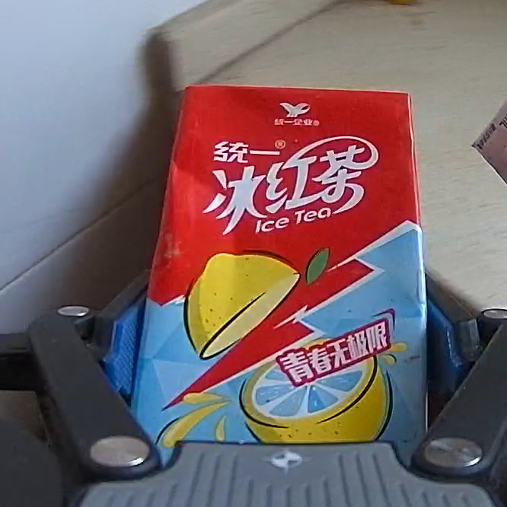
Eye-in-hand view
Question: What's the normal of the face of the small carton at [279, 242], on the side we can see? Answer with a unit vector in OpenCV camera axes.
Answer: x=-0.05, y=-0.36, z=-0.93

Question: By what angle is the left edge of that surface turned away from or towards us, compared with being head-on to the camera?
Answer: 0 deg.

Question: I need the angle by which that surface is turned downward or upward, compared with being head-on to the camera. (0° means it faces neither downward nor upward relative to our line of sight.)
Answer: 22 deg upward.

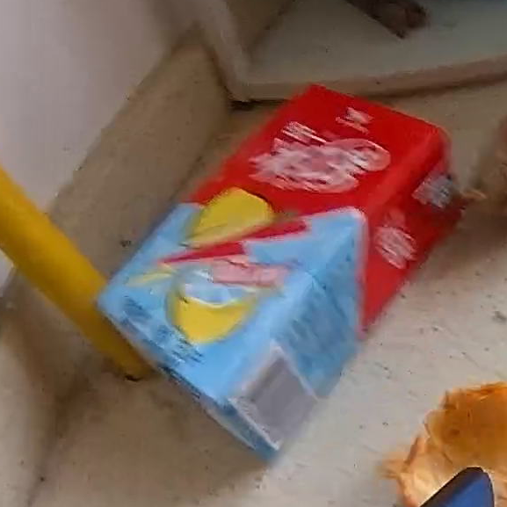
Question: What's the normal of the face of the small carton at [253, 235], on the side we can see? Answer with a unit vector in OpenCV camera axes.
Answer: x=-0.35, y=-0.62, z=-0.70

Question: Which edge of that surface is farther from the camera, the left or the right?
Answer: The left edge.

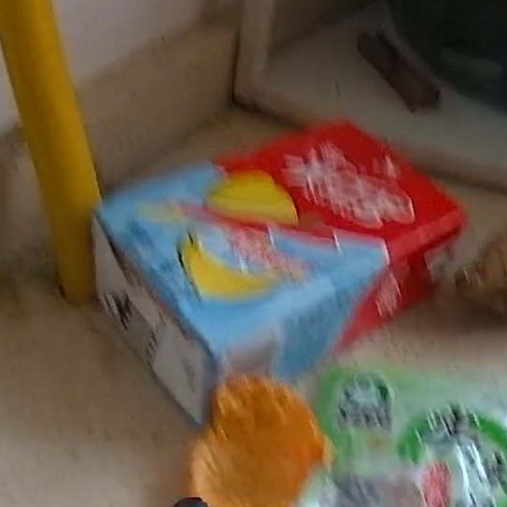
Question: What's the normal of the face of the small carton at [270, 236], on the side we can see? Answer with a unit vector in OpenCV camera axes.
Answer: x=0.14, y=-0.70, z=-0.70

